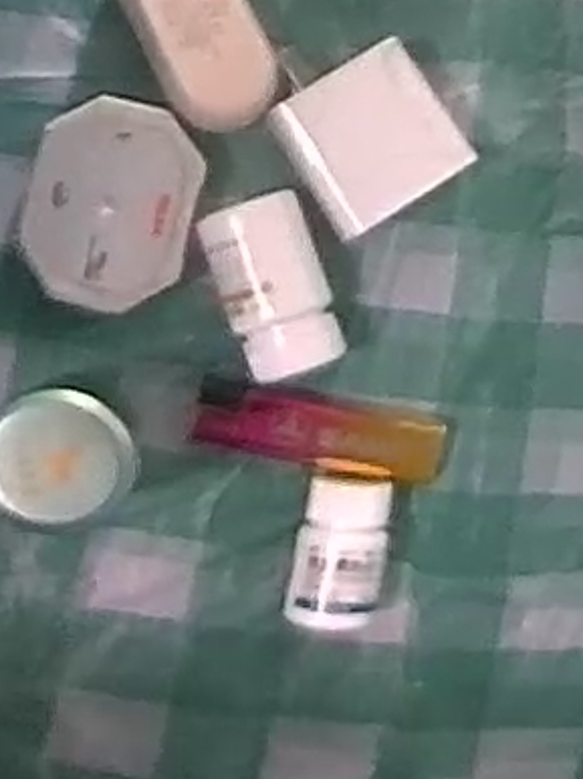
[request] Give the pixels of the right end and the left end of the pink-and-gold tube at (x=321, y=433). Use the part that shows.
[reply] (x=446, y=453) and (x=196, y=409)
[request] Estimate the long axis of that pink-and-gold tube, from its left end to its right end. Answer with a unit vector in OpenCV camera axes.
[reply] [0.97, 0.22, 0.14]
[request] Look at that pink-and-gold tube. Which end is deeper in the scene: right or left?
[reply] the right end
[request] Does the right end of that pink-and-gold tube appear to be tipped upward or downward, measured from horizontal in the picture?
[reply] downward
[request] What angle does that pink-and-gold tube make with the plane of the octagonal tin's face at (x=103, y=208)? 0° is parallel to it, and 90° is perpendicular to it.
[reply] 1°
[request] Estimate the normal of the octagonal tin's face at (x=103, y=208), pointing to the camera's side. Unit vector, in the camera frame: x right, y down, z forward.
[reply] [0.11, 0.07, -0.99]
